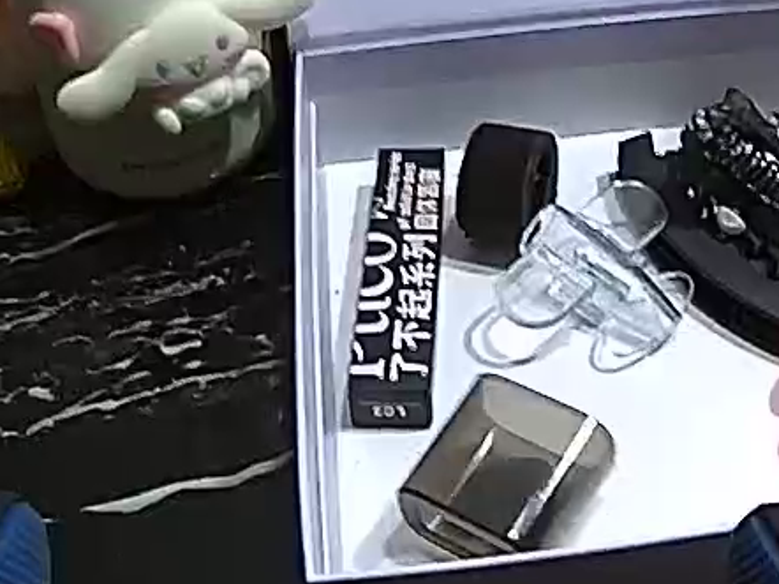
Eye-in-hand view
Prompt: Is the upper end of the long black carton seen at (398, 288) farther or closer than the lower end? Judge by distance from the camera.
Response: farther

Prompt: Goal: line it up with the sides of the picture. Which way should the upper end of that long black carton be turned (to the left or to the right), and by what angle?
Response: turn it 5° left

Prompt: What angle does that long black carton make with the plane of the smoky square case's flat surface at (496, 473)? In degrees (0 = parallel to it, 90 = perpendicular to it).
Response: 5°

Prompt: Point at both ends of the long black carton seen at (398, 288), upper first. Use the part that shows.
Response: (410, 146) and (386, 430)

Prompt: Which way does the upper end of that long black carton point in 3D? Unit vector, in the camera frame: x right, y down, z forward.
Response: (0.07, -0.74, 0.67)

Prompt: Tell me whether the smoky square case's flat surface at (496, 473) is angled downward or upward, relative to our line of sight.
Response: up

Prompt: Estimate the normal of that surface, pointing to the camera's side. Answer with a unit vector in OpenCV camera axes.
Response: (-0.11, -0.61, -0.78)

